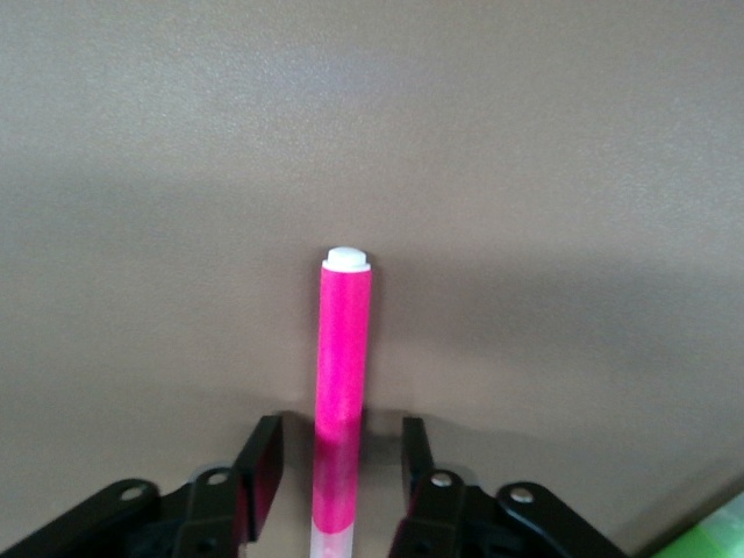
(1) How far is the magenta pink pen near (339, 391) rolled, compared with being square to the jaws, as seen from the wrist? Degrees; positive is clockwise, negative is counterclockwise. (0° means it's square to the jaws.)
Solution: 4
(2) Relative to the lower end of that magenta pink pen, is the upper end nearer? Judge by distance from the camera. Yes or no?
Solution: yes
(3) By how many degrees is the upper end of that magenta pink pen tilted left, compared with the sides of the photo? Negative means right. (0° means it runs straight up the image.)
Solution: -3
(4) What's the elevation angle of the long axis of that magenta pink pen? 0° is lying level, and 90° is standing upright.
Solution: 0 degrees
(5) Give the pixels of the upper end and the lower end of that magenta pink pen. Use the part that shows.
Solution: (346, 247) and (331, 557)
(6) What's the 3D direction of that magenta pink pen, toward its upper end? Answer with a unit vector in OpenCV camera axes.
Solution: (0.06, -0.98, -0.19)
